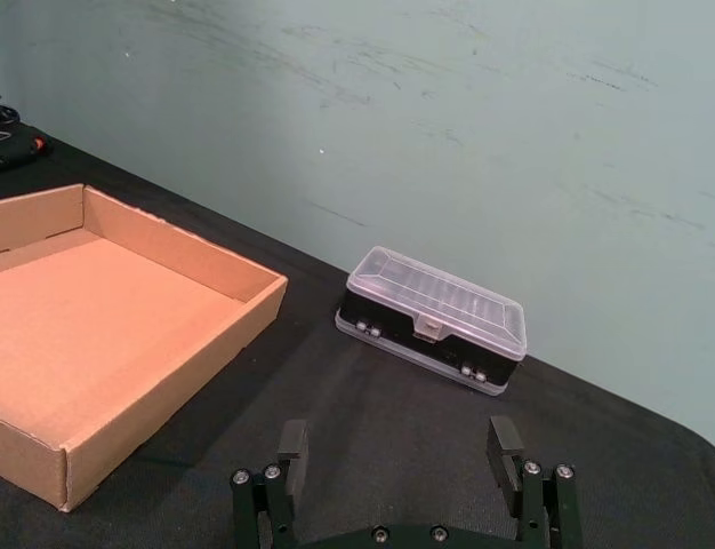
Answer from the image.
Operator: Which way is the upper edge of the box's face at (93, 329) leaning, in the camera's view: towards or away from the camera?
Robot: away from the camera
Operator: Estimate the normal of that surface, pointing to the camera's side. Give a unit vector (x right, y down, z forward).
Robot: x=0.30, y=-0.84, z=-0.45
